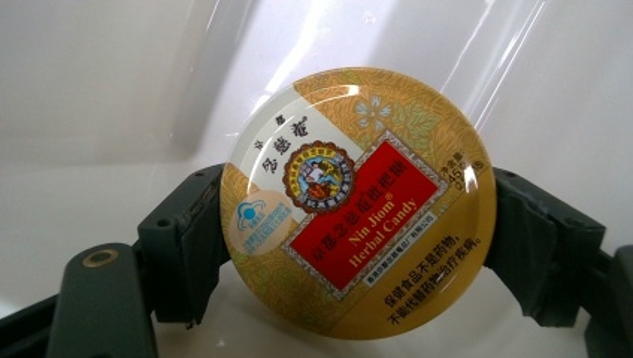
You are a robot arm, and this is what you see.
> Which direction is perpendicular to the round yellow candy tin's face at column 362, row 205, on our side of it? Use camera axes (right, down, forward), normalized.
x=-0.06, y=0.11, z=-0.99
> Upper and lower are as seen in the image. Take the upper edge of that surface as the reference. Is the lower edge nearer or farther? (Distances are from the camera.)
farther
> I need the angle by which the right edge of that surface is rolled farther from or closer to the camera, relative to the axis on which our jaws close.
3 deg closer to the camera
